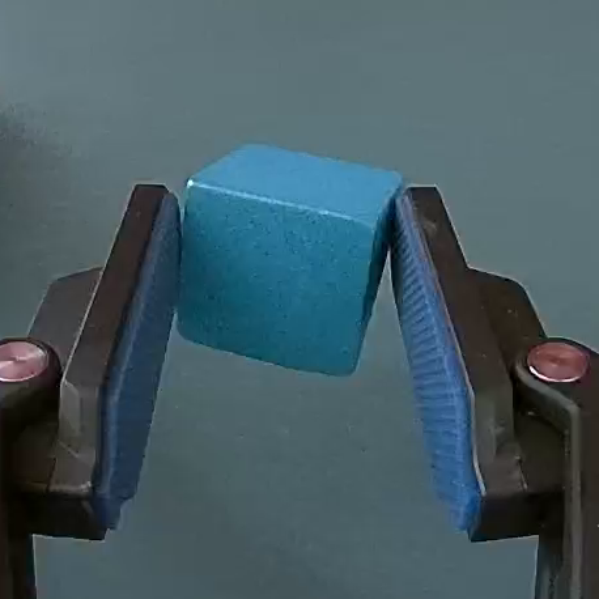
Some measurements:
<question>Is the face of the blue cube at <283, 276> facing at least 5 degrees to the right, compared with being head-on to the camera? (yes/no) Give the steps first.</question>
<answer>Normal (right, down, forward): [-0.25, 0.49, -0.84]
Result: No.</answer>
